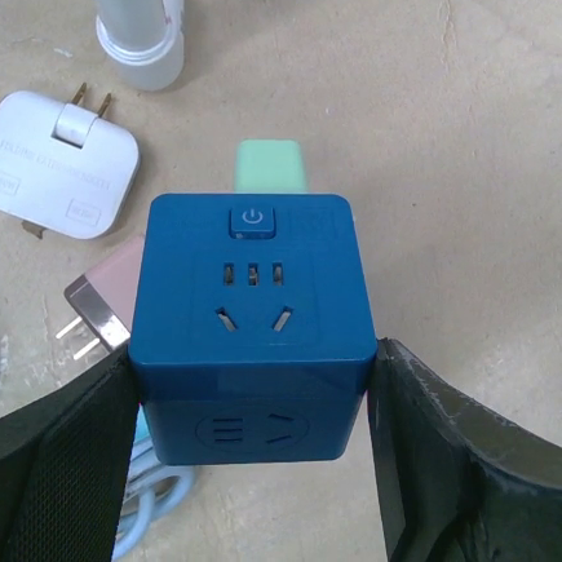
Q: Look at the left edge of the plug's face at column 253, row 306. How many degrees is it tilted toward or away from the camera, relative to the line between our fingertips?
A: 3 degrees toward
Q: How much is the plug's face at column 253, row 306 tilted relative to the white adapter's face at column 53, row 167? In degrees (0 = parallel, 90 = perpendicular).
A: 42 degrees
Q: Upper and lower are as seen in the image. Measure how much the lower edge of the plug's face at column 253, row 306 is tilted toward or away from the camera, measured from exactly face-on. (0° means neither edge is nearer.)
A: 35 degrees toward
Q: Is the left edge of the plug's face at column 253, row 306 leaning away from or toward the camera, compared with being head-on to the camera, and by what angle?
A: 1 degree toward
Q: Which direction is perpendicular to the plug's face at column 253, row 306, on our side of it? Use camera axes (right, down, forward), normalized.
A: [0.05, -0.61, -0.79]
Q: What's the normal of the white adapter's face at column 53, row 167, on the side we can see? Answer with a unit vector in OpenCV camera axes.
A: [0.20, 0.07, -0.98]
